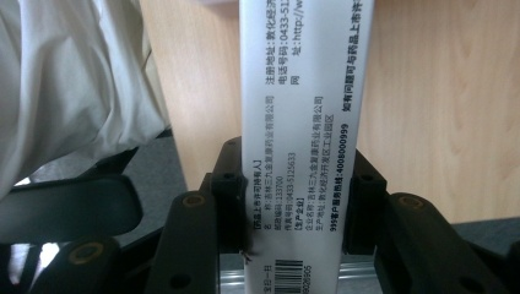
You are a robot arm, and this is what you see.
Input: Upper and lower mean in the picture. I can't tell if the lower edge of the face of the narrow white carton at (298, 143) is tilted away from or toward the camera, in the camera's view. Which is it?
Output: away from the camera
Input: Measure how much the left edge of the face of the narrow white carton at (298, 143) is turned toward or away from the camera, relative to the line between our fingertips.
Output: away from the camera by 3 degrees
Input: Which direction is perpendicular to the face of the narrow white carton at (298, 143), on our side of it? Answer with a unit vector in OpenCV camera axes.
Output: [-0.04, 0.31, -0.95]
